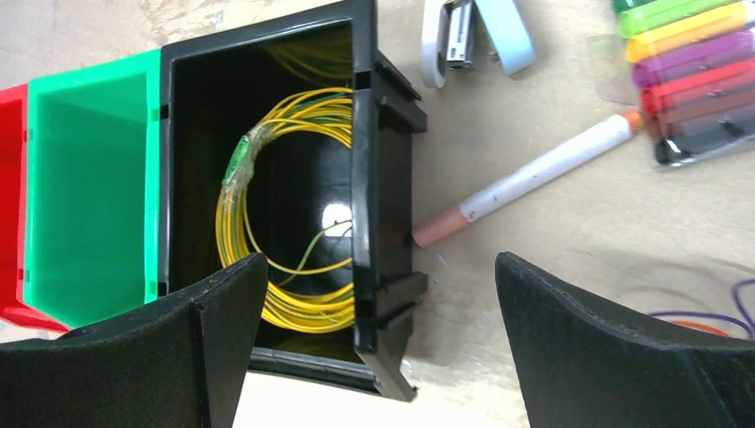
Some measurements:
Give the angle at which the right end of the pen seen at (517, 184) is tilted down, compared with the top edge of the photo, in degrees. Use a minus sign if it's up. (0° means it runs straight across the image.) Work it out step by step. Ends: right (641, 116); left (415, 241)
Result: -29
